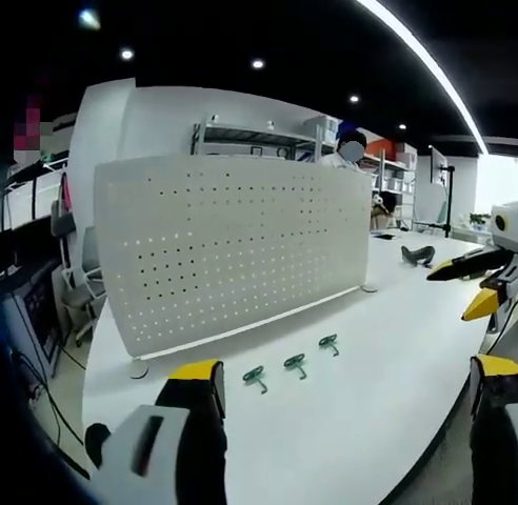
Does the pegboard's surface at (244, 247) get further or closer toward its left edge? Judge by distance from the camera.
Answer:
closer
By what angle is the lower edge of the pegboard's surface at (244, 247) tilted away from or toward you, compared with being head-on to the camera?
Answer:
11 degrees away
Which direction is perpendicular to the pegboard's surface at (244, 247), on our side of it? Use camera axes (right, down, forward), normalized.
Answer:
(0.43, 0.20, -0.88)
